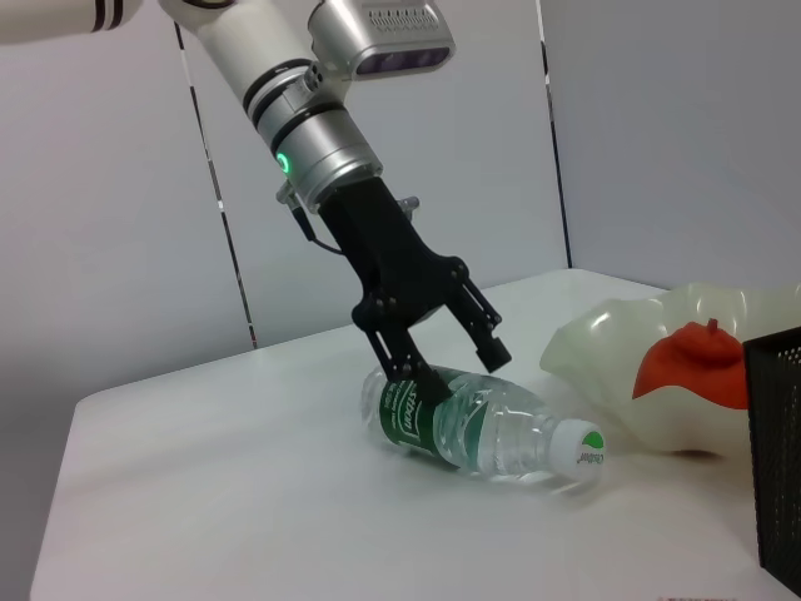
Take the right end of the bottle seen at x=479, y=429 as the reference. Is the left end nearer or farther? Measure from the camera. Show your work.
Ends: left x=359, y=407; right x=604, y=454
Axis, right to left (right, down, forward): [-0.78, -0.05, 0.63]
Result: farther

